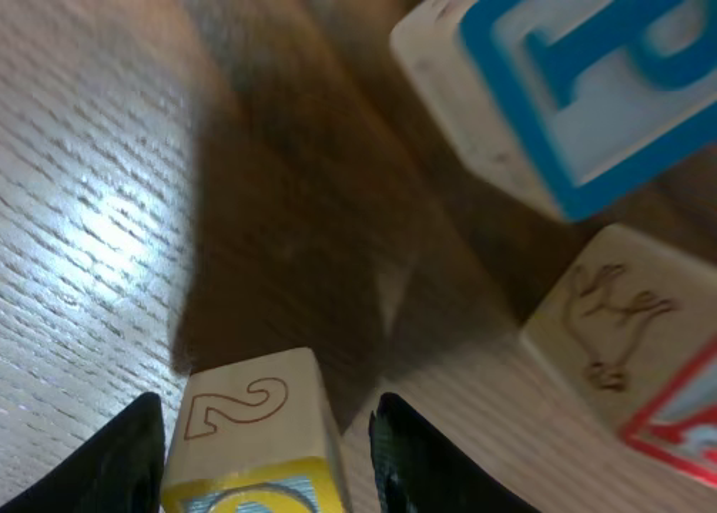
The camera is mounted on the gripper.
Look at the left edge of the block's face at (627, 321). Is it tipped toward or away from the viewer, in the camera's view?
Away.
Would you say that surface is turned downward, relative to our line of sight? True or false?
False.
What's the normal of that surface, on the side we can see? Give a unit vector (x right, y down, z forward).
x=-0.85, y=-0.41, z=-0.34
